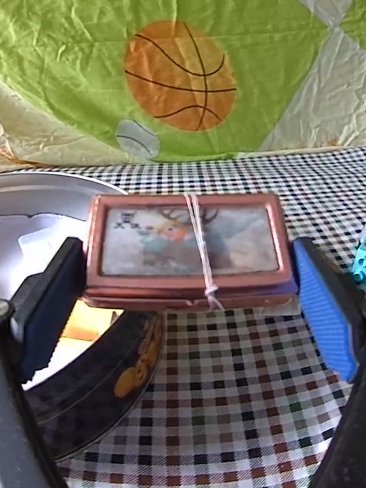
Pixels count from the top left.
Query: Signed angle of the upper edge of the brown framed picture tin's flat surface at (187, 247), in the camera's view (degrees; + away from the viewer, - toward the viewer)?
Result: 27
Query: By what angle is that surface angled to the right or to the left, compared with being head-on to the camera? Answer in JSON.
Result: {"direction": "right", "degrees": 3}
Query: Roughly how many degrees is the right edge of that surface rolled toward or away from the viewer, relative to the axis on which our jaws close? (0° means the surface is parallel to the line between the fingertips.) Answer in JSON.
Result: {"direction": "away", "degrees": 2}
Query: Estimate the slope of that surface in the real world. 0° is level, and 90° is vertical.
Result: 27 degrees
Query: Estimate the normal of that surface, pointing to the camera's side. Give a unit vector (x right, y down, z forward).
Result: [0.03, -0.46, -0.88]
